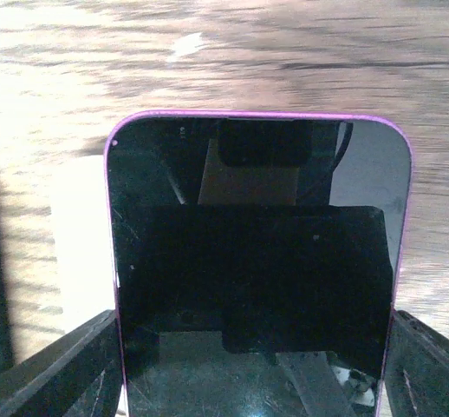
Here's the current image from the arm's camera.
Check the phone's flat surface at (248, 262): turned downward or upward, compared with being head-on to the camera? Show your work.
Normal (right, down, forward): x=-0.07, y=0.22, z=-0.97
Result: down
